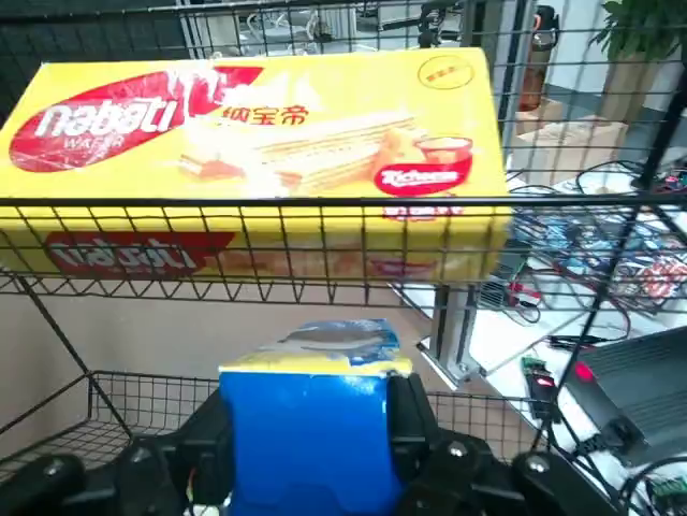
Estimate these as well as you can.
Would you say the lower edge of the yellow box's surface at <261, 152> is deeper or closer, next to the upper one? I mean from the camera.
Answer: closer
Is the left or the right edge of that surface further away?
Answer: left
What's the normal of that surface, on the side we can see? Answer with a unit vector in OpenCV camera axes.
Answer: [-0.11, -0.49, -0.87]
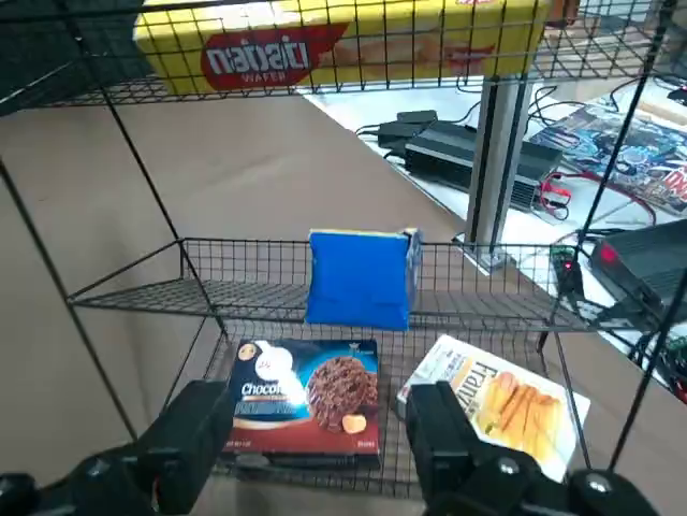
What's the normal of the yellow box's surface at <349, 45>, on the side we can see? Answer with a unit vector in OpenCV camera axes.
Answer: [-0.10, 0.85, -0.52]
